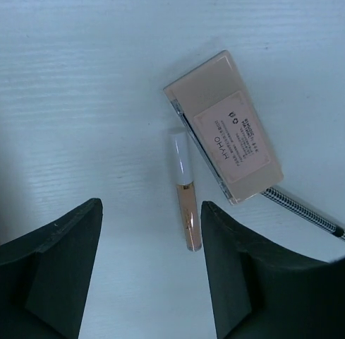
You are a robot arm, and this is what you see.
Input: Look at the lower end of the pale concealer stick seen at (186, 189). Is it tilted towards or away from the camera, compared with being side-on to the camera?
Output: away
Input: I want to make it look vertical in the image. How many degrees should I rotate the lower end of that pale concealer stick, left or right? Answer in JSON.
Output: {"turn": "left", "degrees": 8}
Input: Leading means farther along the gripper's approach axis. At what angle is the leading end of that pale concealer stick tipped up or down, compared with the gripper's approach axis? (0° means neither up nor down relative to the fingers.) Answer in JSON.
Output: {"direction": "up", "degrees": 62}
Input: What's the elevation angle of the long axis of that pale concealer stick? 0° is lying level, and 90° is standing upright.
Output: 4 degrees
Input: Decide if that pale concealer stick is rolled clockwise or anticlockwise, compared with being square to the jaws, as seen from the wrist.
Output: anticlockwise
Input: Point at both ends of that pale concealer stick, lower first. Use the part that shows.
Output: (194, 251) and (177, 128)
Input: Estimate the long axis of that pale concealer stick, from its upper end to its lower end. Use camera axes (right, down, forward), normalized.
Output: (0.14, 0.92, 0.38)
